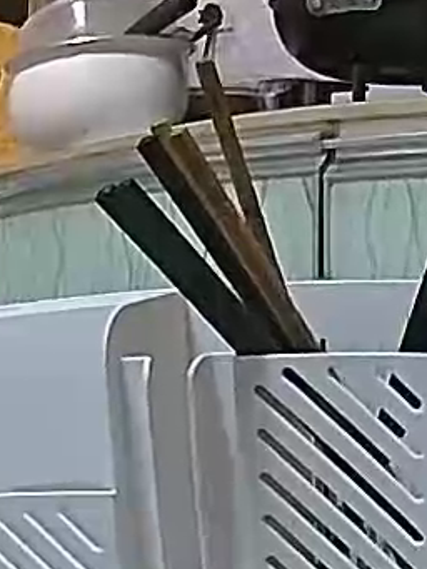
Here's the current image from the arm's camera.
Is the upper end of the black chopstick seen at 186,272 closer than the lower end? Yes
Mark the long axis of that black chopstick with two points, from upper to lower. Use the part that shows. 106,185 and 267,360
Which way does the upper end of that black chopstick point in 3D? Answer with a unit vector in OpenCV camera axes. (-0.62, -0.71, -0.34)
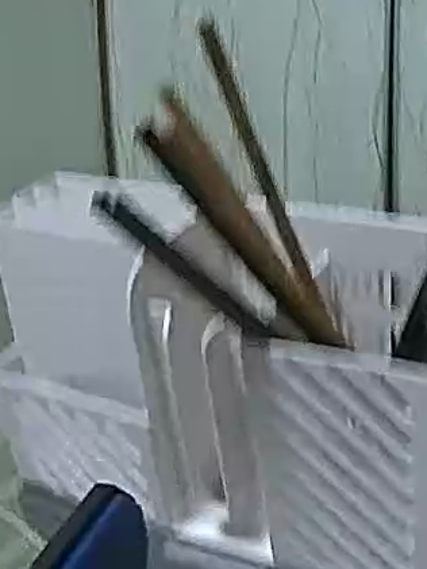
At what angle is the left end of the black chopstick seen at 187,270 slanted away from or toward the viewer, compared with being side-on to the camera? 29 degrees toward the viewer
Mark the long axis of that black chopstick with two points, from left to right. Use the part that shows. 97,192 and 279,346
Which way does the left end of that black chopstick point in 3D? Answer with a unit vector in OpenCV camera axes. (-0.66, -0.55, -0.51)
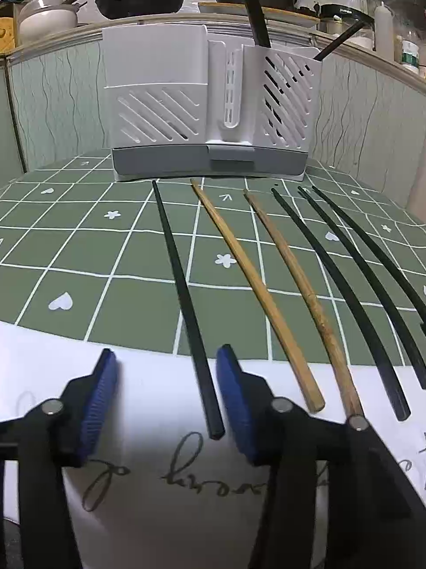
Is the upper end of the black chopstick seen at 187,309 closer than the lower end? No
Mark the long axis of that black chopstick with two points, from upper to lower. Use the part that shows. 153,180 and 218,439
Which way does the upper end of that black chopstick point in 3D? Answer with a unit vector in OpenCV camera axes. (-0.26, -0.69, 0.67)
